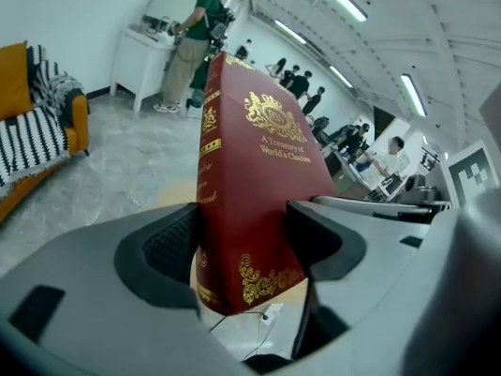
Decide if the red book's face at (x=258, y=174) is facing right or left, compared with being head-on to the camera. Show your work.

Normal (right, down, forward): [0.62, -0.20, -0.76]
Result: Right

